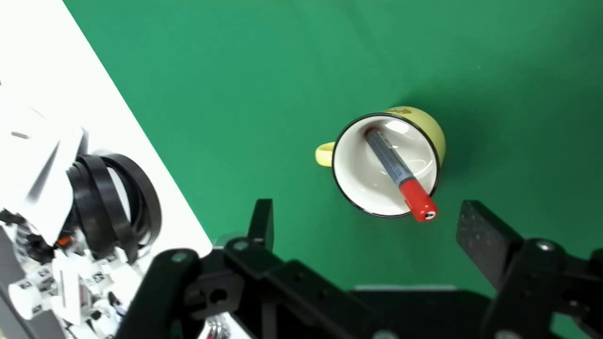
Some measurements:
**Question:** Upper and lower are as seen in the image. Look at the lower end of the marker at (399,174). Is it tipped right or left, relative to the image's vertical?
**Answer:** Right.

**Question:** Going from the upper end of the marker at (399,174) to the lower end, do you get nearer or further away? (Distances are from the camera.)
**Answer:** Nearer.

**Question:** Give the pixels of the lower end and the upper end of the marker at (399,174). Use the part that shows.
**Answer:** (431,220) and (369,129)

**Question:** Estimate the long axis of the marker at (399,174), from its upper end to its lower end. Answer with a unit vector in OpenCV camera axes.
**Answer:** (0.22, 0.63, -0.75)

